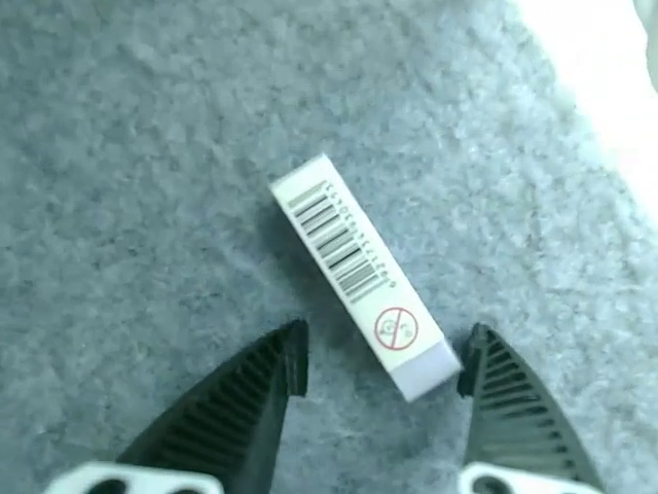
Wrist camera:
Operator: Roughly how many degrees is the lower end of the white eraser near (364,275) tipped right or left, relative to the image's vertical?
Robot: 32° right.
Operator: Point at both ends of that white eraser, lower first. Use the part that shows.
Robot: (434,388) and (297,167)
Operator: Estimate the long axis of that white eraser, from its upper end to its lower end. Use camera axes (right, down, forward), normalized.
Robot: x=0.53, y=0.85, z=-0.01
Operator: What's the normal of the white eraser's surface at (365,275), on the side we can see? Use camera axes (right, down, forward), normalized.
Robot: x=0.01, y=-0.02, z=-1.00
